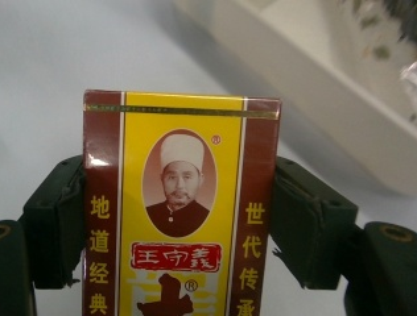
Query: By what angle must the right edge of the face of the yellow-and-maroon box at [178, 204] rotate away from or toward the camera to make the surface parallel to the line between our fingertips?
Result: Turn it 1 degree away from the camera
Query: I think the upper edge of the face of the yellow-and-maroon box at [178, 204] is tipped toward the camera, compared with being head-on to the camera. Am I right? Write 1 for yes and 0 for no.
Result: 1
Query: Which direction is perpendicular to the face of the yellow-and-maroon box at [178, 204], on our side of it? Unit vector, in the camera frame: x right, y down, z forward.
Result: (0.19, 0.10, -0.98)
